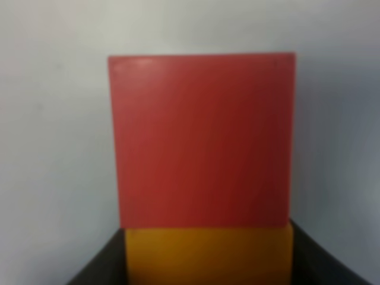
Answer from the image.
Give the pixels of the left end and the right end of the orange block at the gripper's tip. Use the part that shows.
(124, 258) and (294, 254)
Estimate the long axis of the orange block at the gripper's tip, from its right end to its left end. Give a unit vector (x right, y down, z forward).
[-1.00, 0.03, 0.03]
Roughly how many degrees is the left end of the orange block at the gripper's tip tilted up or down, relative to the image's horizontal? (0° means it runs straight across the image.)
Down by 1 degree
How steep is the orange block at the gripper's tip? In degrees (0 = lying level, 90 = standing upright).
1 degree
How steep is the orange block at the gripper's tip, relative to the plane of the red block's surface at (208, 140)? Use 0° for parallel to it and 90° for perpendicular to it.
1 degree
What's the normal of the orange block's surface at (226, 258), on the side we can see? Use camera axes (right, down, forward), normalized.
[0.00, 0.25, -0.97]
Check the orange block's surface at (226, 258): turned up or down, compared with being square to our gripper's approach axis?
Up
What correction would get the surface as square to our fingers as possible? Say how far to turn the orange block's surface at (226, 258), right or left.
Turn it right by 2 degrees
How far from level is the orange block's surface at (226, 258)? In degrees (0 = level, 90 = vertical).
2 degrees
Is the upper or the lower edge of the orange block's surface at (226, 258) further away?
Lower
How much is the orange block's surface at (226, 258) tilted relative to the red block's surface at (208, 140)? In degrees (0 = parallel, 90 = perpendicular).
4 degrees
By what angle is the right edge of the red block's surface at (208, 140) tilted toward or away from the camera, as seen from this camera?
Away by 3 degrees
